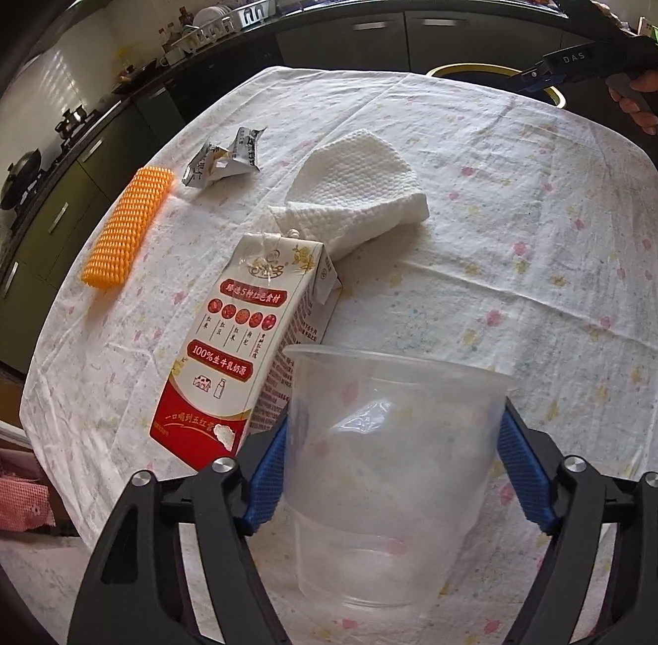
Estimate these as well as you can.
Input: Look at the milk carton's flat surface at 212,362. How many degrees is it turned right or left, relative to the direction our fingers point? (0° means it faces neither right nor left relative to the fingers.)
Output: 3 degrees left.
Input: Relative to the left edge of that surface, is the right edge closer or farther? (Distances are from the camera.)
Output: Closer.
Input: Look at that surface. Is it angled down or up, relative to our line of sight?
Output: Up.
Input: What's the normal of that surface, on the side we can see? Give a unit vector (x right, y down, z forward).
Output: (-0.21, -0.45, -0.87)
